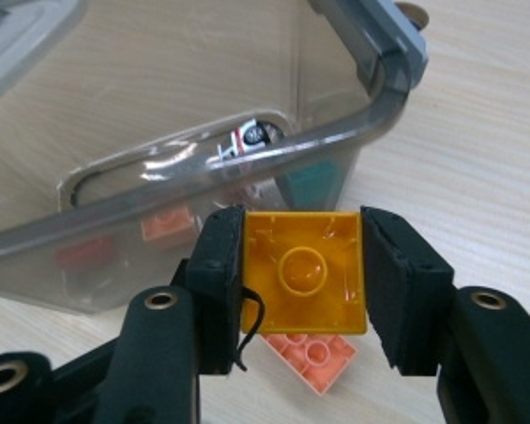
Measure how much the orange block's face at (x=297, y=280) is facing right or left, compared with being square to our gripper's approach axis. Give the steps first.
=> Normal (right, down, forward): (-0.05, -0.15, -0.99)
Fingers: (0.01, -0.31, 0.95)
Result: left by 3°
